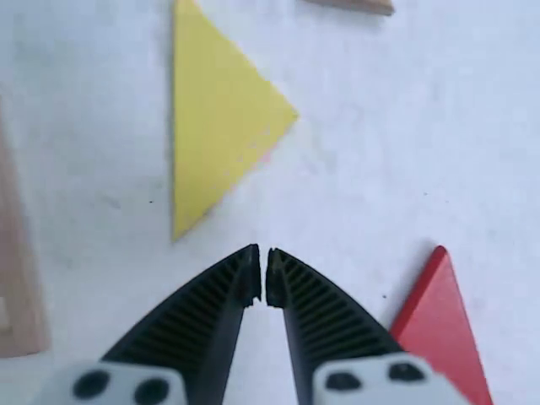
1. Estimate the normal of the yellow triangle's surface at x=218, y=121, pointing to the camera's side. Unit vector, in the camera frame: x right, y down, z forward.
[-0.05, 0.12, -0.99]
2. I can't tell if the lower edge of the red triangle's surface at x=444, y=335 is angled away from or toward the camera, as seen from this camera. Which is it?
away
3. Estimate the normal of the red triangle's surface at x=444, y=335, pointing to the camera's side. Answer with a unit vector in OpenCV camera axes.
[-0.03, 0.14, -0.99]
